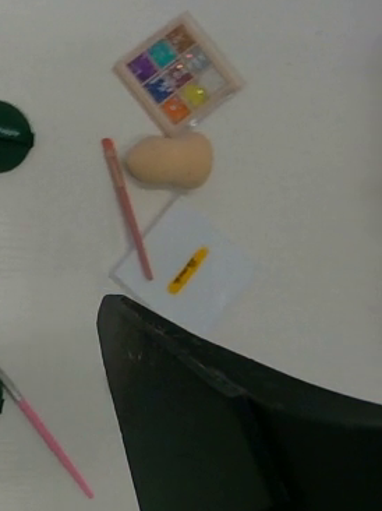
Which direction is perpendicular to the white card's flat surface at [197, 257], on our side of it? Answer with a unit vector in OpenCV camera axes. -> x=0.50, y=-0.11, z=-0.86
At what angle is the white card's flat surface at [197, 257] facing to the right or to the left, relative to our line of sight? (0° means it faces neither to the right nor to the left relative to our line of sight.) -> right by 31 deg
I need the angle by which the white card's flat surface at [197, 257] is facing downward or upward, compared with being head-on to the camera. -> up by 7 deg
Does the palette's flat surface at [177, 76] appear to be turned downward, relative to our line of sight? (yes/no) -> no
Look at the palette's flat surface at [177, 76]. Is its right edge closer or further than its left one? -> further
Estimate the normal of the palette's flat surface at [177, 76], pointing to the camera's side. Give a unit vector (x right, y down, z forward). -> x=0.50, y=-0.11, z=-0.86
